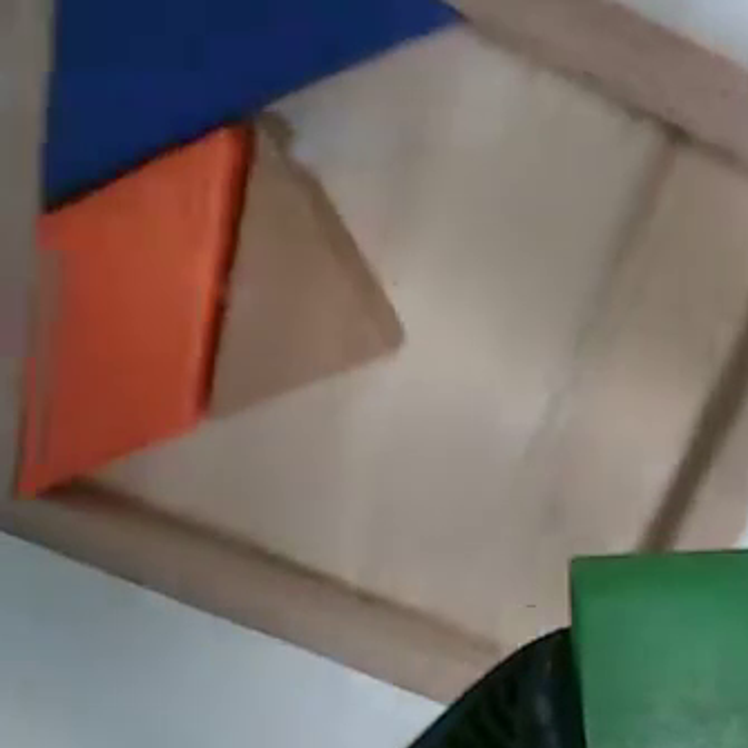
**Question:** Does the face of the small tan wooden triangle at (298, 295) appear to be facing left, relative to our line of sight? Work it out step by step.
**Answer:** Normal (right, down, forward): [-0.34, 0.35, -0.87]
Result: Yes

